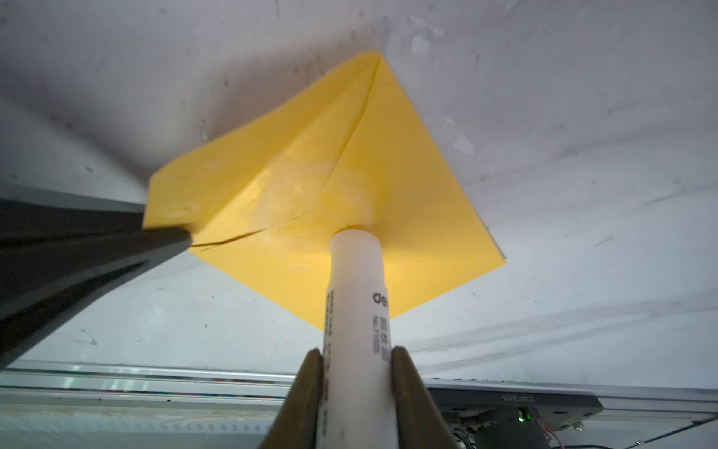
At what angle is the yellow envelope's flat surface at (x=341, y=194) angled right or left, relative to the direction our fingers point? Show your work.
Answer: Normal (right, down, forward): x=0.06, y=0.64, z=-0.77
Fingers: x=-0.01, y=-0.46, z=0.89
Result: right by 4°
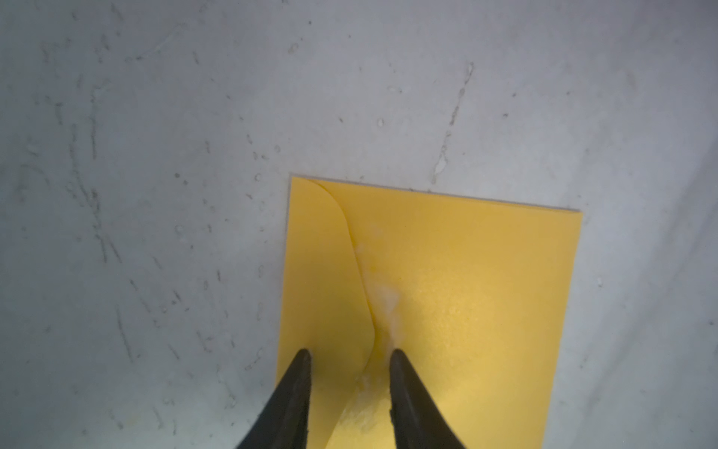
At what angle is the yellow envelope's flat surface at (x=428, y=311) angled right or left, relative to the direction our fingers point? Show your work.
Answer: Normal (right, down, forward): x=0.05, y=0.10, z=-0.99
Fingers: x=-0.02, y=-0.46, z=0.89
Result: right by 1°
